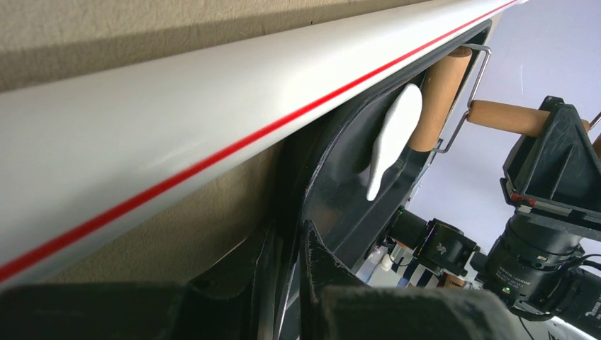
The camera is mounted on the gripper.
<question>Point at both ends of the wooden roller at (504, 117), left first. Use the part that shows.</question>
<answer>(469, 109) and (543, 126)</answer>
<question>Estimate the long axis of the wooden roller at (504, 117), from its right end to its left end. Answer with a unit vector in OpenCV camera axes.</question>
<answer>x=-0.91, y=-0.29, z=0.29</answer>
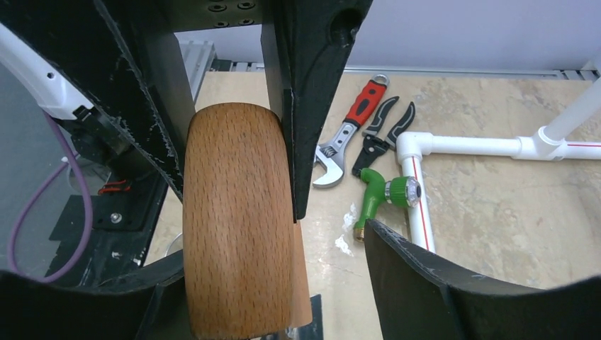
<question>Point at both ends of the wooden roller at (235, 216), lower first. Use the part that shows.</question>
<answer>(234, 339) and (236, 103)</answer>
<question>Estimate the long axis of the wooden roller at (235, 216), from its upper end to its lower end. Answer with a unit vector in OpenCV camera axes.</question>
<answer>x=0.04, y=0.97, z=-0.24</answer>
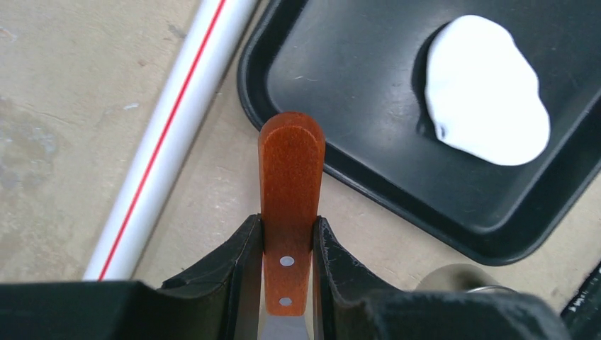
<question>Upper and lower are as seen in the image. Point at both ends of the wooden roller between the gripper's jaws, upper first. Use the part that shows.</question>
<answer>(290, 112) and (287, 315)</answer>
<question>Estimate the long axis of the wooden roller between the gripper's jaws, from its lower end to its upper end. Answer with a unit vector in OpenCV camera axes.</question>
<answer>x=0.03, y=-0.86, z=-0.51</answer>
